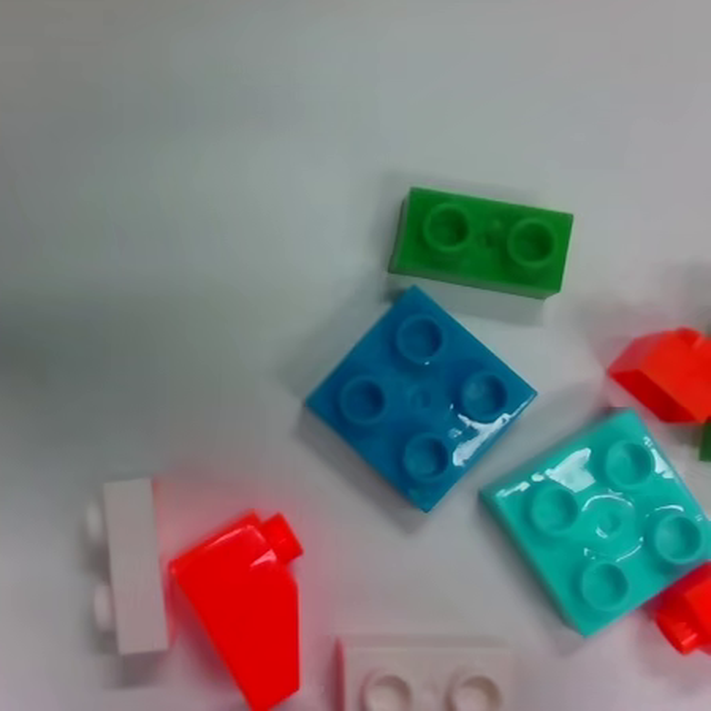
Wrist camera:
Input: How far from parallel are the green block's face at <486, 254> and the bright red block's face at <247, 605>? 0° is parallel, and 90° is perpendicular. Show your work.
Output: Normal (right, down, forward): (0.07, -0.05, -1.00)
Other normal: (0.14, -0.08, -0.99)
Result: 5 degrees.
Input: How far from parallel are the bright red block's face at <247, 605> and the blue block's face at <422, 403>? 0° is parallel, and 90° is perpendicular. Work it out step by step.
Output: Normal (right, down, forward): (0.14, -0.08, -0.99)
Other normal: (0.08, -0.05, -1.00)
Result: 4 degrees.
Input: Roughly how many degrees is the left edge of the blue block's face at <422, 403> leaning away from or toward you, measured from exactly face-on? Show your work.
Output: Normal (right, down, forward): (0.08, -0.05, -1.00)
Result: 8 degrees toward me.
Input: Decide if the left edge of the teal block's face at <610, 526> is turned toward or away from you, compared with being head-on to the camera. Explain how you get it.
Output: Normal (right, down, forward): (0.08, -0.09, -0.99)
Result: Toward me.
